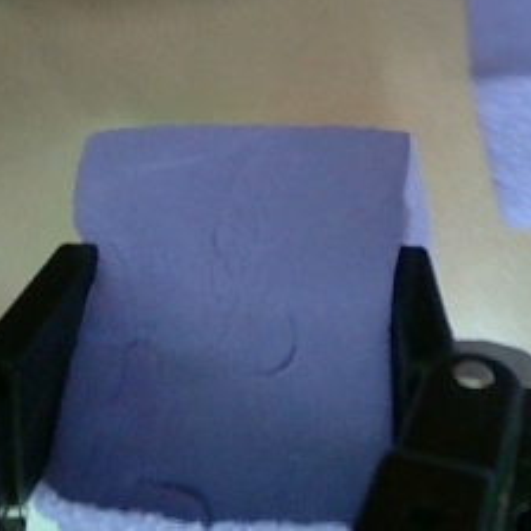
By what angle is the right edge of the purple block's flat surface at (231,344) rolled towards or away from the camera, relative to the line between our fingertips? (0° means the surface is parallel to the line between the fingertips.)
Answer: towards by 10°
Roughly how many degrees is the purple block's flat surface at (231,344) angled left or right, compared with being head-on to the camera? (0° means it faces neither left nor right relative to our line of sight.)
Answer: left by 15°
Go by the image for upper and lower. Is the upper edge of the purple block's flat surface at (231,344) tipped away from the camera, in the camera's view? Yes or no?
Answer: yes
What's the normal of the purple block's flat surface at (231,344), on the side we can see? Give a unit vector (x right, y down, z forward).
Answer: x=-0.21, y=-0.40, z=-0.89
